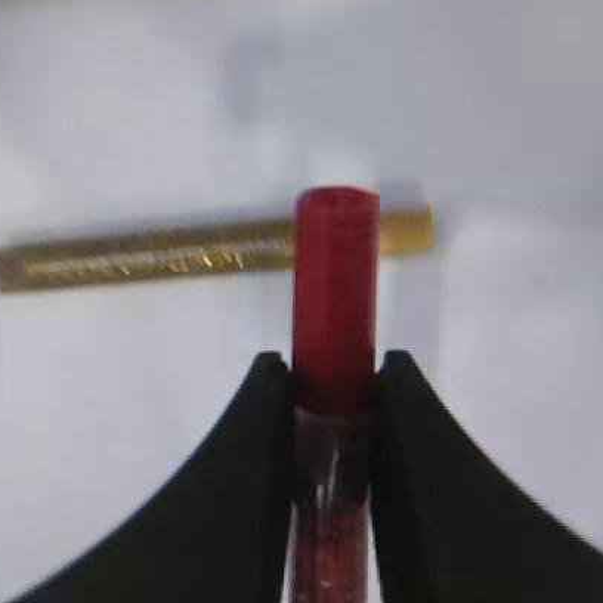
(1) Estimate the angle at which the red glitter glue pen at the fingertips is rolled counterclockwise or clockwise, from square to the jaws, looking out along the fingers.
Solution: Clockwise by 1°
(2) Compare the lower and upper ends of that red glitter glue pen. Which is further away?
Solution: Lower
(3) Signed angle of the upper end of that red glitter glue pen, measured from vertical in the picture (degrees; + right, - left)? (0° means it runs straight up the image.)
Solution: 1
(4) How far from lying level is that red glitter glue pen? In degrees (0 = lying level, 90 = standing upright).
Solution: 4°
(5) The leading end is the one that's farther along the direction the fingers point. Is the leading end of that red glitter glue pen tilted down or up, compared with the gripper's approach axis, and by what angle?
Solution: Up by 75°
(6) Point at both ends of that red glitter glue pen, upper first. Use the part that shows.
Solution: column 338, row 188 and column 329, row 602
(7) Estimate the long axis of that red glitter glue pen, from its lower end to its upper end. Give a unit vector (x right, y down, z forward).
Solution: [0.01, -0.96, -0.26]
